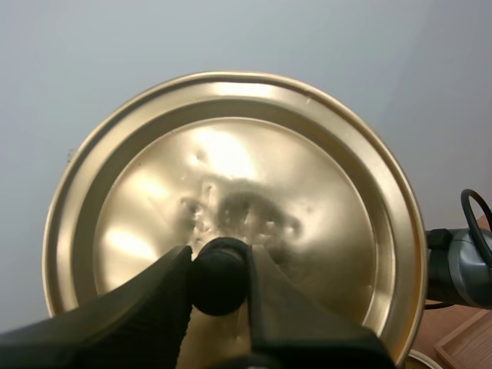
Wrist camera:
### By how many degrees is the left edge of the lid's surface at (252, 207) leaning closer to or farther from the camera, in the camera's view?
farther by 4 degrees

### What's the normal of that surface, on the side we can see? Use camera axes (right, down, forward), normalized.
x=-0.10, y=-0.02, z=-0.99

